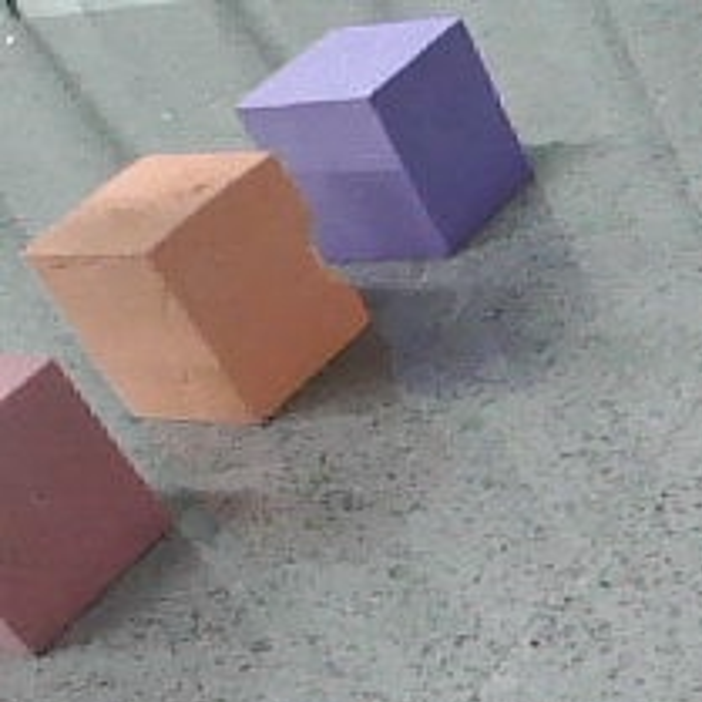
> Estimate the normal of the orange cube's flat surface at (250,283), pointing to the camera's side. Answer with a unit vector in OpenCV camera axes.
(0.65, 0.02, -0.76)
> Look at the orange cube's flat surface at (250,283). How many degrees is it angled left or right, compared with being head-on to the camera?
right by 38 degrees
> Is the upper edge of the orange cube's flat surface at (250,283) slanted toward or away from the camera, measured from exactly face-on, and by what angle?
0 degrees
